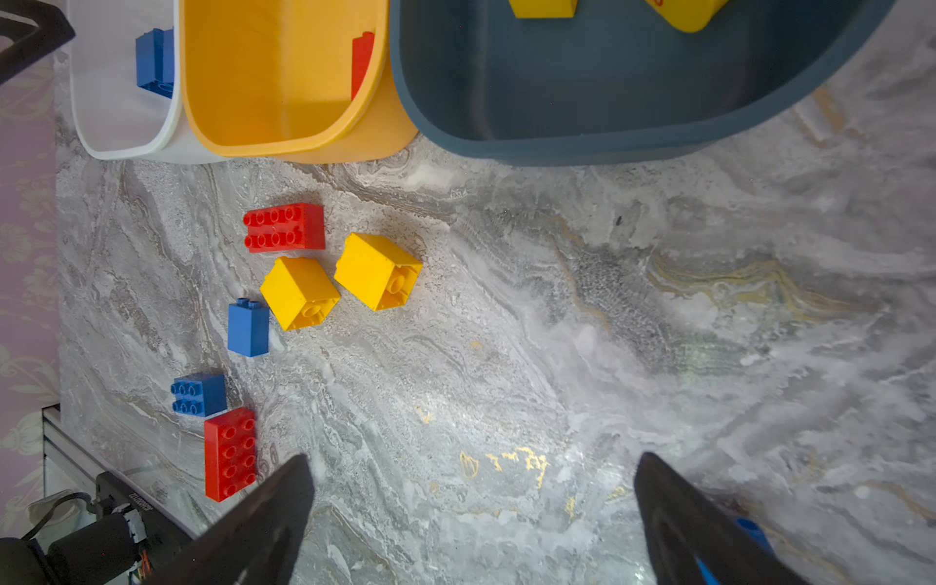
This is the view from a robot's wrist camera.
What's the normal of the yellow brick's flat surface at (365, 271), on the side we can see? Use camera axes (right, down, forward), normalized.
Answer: x=-0.41, y=0.06, z=-0.91
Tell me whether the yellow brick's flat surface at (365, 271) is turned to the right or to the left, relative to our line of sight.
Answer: Left
